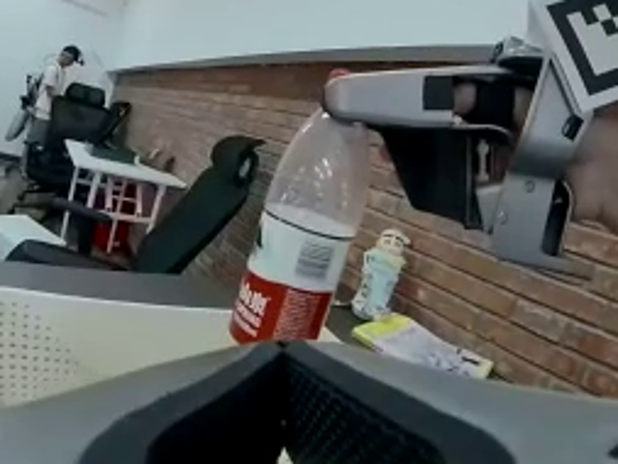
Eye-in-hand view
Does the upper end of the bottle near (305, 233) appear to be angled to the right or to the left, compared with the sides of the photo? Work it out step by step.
Ends: upper (344, 118); lower (263, 350)
Result: right
